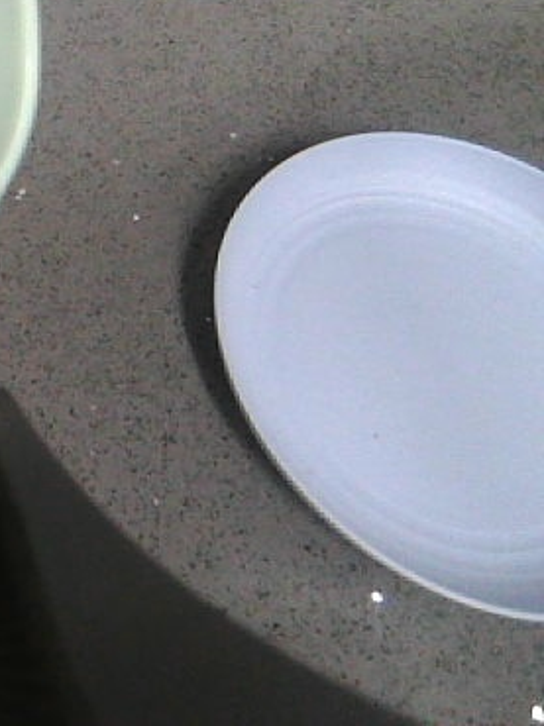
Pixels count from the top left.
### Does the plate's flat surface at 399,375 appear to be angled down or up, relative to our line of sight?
Up.

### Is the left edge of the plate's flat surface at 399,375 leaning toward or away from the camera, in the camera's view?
Toward.

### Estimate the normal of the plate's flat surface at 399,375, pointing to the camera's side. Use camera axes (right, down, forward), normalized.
(0.40, -0.37, -0.84)

